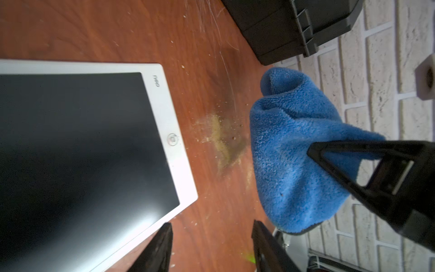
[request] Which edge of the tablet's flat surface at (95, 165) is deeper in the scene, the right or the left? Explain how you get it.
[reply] Normal (right, down, forward): x=0.75, y=-0.08, z=-0.65
Result: right
